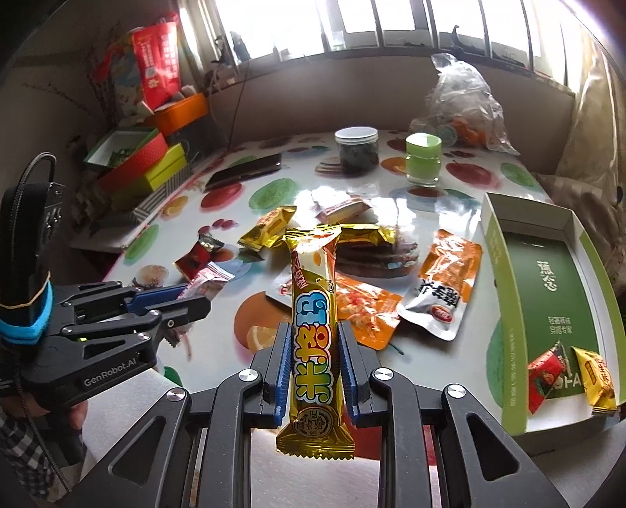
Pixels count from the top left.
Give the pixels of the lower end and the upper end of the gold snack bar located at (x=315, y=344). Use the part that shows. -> (x=318, y=460) and (x=312, y=226)
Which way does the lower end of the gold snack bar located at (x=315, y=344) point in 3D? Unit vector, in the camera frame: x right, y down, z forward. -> [0.02, 0.83, -0.55]
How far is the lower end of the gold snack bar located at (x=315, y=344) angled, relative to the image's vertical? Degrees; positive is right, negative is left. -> 2
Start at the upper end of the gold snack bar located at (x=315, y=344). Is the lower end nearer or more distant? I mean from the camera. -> Nearer.
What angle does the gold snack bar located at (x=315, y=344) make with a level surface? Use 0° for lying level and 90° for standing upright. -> 12°.
